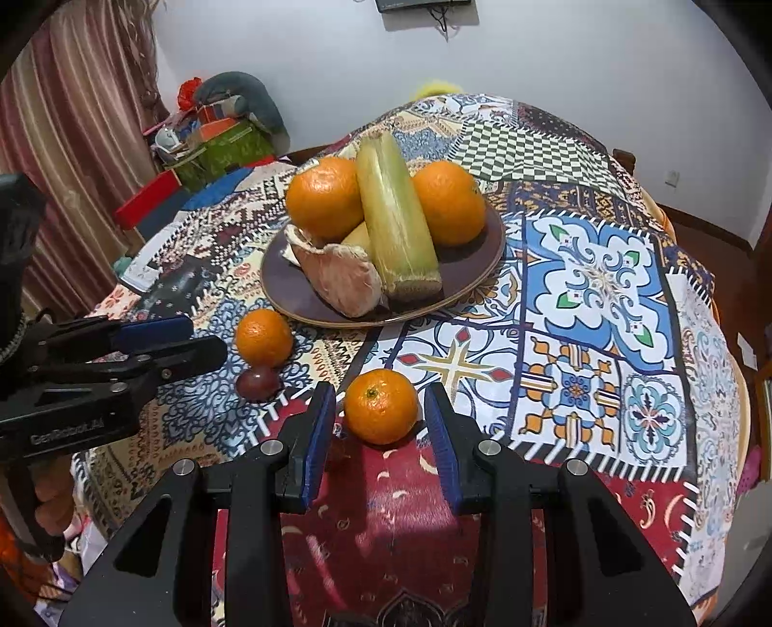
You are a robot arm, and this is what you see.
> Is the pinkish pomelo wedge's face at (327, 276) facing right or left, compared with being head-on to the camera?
left
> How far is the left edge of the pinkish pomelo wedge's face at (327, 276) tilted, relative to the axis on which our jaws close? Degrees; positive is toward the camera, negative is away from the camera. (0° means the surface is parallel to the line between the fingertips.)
-51
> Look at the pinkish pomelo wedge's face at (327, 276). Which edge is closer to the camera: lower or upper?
the upper edge
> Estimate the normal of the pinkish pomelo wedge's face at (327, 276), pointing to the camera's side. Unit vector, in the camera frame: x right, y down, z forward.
[-0.76, 0.37, -0.53]
